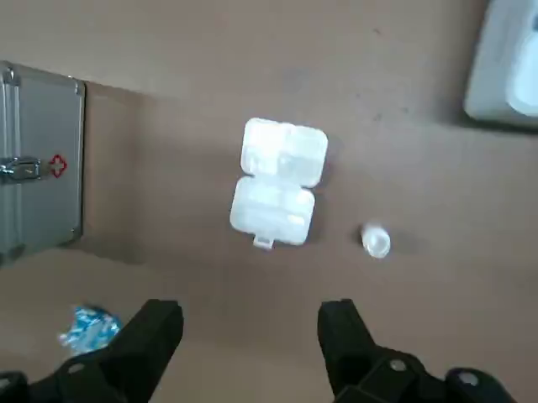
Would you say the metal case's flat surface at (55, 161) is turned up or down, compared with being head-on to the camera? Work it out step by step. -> Normal (right, down, forward): [0.97, 0.19, -0.14]
Result: down
